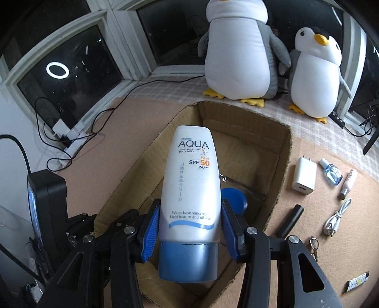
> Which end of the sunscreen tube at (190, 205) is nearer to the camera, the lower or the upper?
Lower.
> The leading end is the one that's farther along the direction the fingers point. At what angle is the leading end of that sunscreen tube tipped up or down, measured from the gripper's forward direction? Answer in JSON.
{"direction": "up", "degrees": 46}
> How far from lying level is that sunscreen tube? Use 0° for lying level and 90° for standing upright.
3°.
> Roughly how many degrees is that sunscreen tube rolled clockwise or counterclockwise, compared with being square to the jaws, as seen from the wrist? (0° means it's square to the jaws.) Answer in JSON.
{"direction": "none", "degrees": 0}
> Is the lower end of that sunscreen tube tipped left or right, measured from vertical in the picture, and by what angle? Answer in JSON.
{"direction": "none", "degrees": 0}
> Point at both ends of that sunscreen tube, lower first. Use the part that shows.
(190, 283) and (190, 125)
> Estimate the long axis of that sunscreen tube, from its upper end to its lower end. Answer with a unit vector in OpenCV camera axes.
(0.00, 0.84, -0.55)
